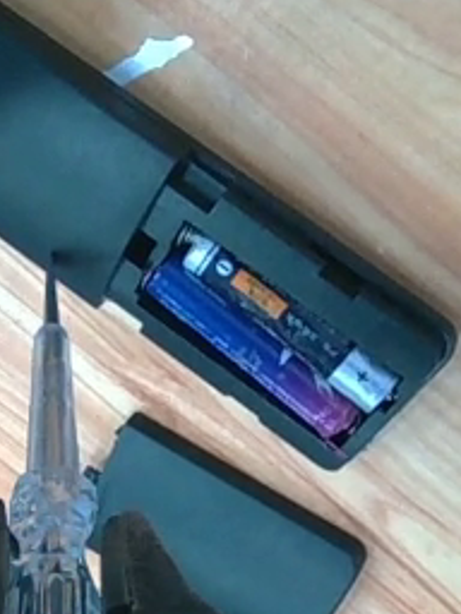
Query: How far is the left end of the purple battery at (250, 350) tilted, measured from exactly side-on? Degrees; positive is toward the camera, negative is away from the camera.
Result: 0
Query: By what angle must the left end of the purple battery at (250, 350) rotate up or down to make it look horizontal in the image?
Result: turn it down by 39 deg
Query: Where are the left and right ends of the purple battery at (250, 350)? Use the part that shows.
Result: (151, 270) and (351, 431)
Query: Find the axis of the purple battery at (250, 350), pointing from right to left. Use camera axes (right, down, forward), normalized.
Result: x=-0.78, y=-0.63, z=0.03
